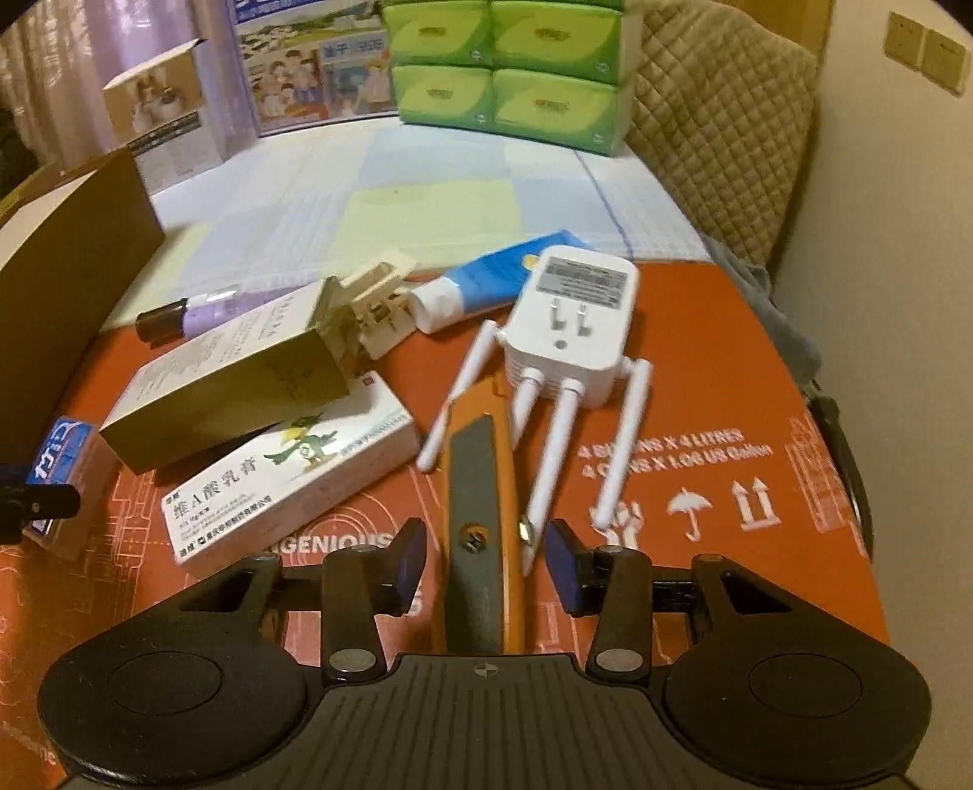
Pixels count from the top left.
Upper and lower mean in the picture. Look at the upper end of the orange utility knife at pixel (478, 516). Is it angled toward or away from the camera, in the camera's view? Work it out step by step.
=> Ends: upper (471, 375); lower (486, 655)
Axis, lower to upper (right, down, forward): [-0.05, -0.61, 0.79]
Result: Away from the camera
